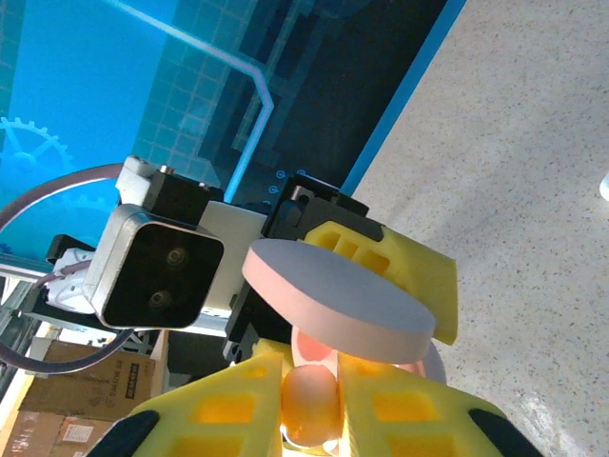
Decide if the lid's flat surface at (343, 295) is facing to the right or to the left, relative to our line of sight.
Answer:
Right
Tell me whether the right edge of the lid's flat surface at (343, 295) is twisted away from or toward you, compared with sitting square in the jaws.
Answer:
Away
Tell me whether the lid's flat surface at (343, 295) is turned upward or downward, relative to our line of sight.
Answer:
Up
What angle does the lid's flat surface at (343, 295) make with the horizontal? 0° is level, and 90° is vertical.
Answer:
81°
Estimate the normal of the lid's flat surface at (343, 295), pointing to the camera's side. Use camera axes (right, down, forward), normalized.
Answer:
[0.27, -0.92, -0.27]
